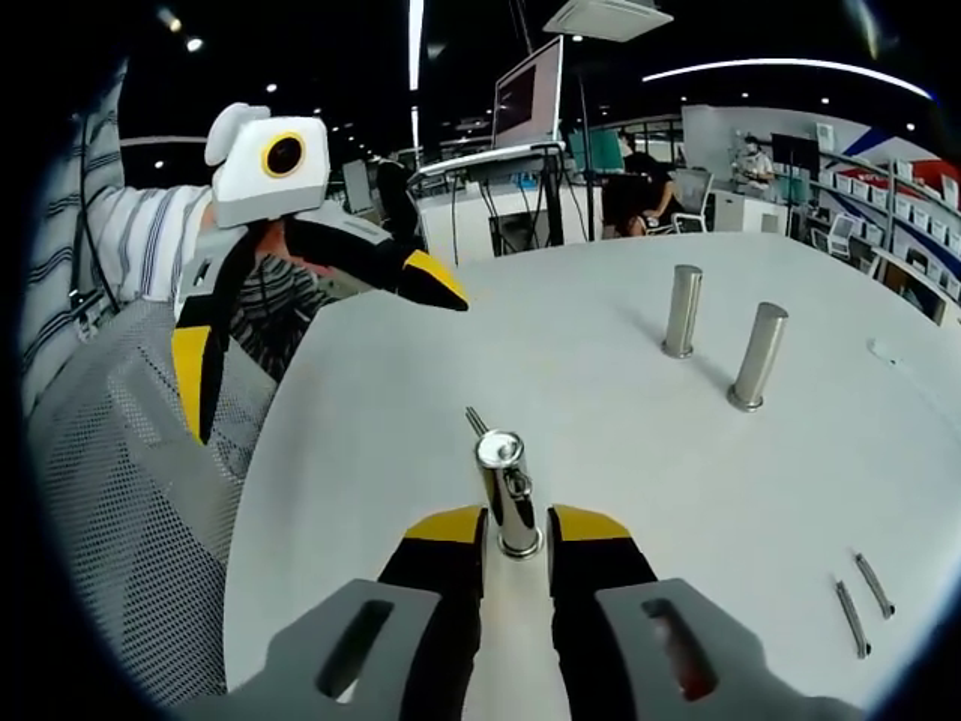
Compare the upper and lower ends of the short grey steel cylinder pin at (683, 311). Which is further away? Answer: Lower
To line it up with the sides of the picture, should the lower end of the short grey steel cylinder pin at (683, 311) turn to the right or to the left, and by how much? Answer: Turn it right by 9°
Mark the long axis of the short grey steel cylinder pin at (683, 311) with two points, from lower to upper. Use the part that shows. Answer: (674, 357) and (689, 265)
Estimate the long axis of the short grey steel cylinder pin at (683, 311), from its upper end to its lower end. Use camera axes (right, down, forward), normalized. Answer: (0.13, 0.84, 0.52)
